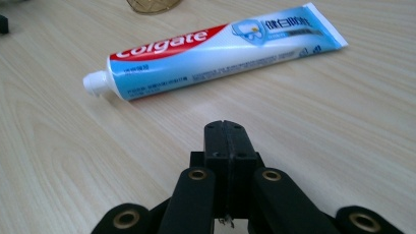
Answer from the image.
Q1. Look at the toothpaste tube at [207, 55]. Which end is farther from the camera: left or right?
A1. Right.

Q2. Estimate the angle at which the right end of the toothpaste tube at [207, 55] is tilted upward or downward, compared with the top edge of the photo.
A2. 15 degrees up.

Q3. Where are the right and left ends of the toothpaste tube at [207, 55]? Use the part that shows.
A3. [346, 18] and [85, 89]

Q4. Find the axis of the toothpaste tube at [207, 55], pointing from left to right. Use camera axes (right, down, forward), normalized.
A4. (0.95, -0.28, 0.13)

